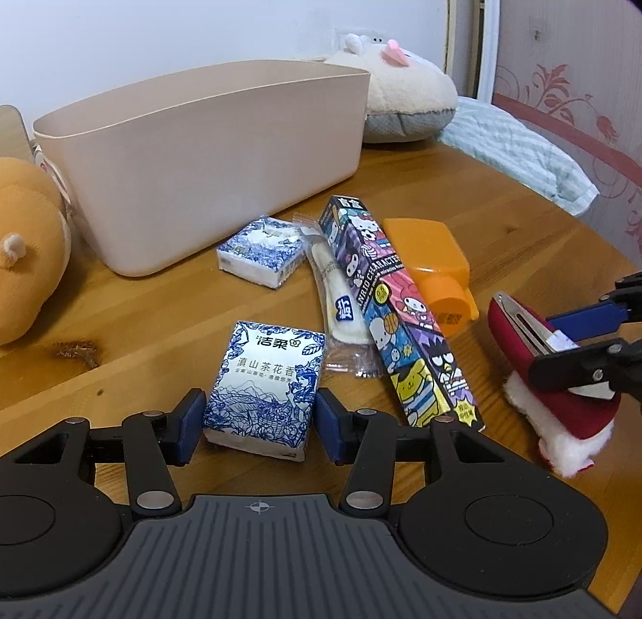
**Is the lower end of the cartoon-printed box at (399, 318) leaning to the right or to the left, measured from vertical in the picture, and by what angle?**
Right by 26°.

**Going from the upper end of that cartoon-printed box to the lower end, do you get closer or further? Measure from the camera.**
Closer.

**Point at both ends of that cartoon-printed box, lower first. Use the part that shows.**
(453, 444) and (332, 196)

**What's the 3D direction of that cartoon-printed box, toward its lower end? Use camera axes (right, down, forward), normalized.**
(0.31, 0.79, -0.53)

